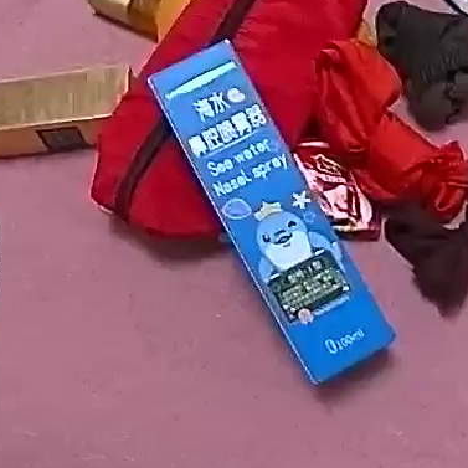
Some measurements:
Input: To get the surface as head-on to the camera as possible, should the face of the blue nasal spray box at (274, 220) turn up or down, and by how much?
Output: turn it 3 degrees down
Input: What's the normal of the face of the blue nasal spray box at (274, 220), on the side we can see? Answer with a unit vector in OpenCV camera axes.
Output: (-0.02, -0.04, -1.00)
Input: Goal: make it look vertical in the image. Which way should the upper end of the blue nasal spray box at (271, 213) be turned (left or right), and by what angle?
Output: turn it 27 degrees right
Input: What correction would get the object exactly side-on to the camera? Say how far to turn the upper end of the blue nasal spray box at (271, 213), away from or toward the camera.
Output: turn it 3 degrees toward the camera
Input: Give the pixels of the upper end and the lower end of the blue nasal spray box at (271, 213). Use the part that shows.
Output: (192, 56) and (353, 367)
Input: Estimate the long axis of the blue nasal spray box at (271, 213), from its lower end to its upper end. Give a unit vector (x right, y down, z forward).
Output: (-0.44, -0.90, 0.04)
